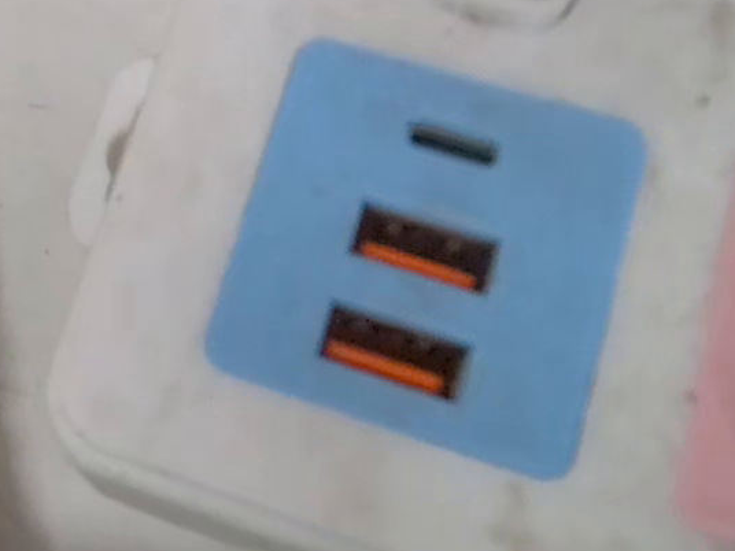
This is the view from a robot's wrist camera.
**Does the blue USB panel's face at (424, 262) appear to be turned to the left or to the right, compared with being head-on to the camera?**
Right.

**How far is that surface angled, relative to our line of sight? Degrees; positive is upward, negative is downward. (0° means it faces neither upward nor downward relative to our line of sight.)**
20

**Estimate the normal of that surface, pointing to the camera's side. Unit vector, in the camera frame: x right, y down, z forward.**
(0.13, -0.33, -0.94)

